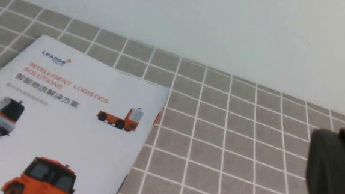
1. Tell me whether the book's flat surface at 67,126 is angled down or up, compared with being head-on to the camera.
up
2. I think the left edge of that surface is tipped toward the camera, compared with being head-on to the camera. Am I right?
yes
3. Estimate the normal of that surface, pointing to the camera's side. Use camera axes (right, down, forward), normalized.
(0.34, -0.64, -0.69)
